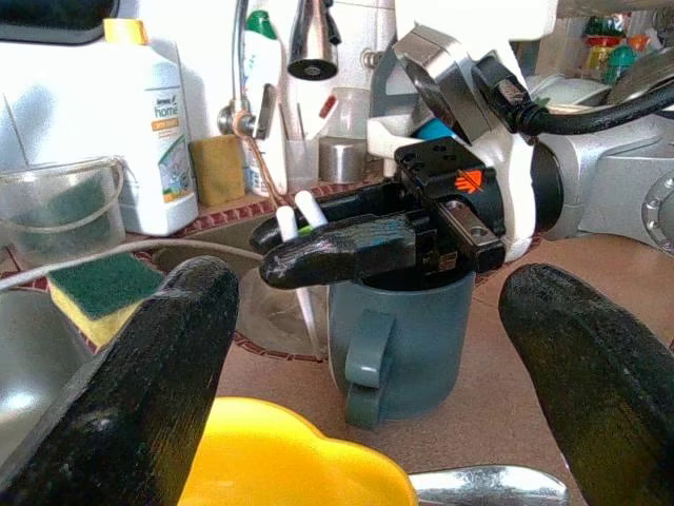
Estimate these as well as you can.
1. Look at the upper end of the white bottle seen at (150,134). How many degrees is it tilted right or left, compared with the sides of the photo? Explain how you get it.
Ends: upper (135,19); lower (162,235)
Result: 7 degrees left
